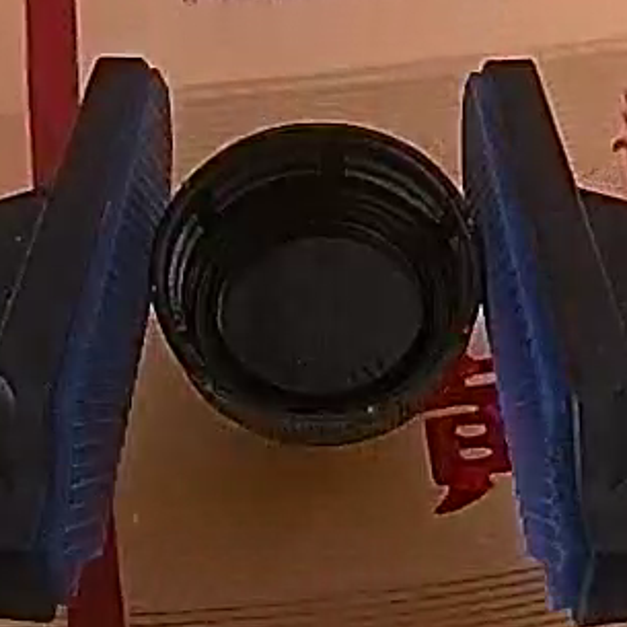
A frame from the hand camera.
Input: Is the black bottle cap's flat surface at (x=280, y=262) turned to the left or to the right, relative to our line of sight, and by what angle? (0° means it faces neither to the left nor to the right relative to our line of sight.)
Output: 1 deg to the left
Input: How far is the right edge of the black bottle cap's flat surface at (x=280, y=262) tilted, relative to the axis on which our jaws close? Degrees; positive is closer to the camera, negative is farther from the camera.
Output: 0
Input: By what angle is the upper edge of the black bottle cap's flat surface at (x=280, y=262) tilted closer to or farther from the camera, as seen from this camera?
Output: 4 deg farther from the camera
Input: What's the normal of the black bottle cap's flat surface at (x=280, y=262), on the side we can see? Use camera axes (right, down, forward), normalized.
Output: x=0.01, y=-0.03, z=-1.00
